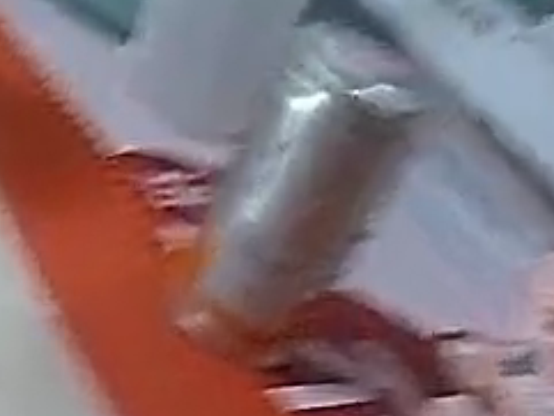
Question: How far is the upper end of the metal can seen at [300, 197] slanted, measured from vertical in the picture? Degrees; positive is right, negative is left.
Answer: 30

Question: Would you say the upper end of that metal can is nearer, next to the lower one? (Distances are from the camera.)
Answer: yep

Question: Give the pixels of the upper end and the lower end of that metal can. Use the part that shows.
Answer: [383, 49] and [212, 344]

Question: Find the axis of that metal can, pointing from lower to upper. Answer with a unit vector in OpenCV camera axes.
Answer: (0.51, -0.80, -0.31)

